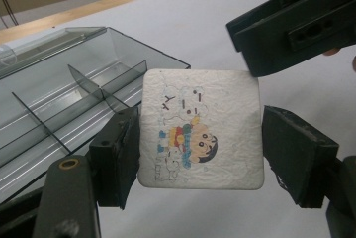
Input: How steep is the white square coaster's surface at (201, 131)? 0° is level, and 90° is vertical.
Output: 29°
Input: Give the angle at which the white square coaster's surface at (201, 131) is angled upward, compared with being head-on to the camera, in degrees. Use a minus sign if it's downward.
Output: 10
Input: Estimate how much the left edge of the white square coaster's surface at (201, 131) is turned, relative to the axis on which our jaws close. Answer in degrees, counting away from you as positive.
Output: 1
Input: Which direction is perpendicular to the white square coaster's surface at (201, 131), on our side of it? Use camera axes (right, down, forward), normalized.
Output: (-0.03, -0.23, -0.97)
